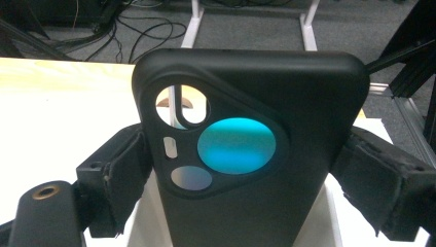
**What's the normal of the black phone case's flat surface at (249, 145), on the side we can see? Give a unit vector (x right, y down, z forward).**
(-0.01, 0.52, -0.85)

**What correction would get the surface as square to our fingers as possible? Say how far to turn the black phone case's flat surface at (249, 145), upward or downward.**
Turn it 14 deg upward.

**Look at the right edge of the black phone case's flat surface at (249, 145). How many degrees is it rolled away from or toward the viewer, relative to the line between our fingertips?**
1 deg toward the viewer.

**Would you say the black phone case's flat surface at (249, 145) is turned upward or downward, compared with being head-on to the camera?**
Downward.

